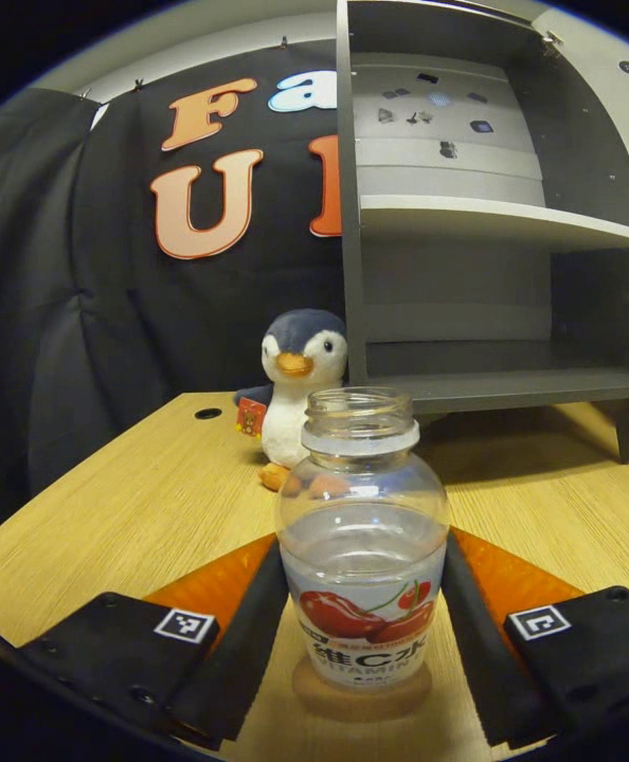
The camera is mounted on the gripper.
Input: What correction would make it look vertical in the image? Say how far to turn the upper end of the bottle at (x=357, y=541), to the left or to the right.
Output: Turn it 2° to the right
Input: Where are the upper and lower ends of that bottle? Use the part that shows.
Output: (x=351, y=387) and (x=364, y=689)
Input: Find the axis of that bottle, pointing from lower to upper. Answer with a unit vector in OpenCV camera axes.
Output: (-0.02, -0.99, 0.14)
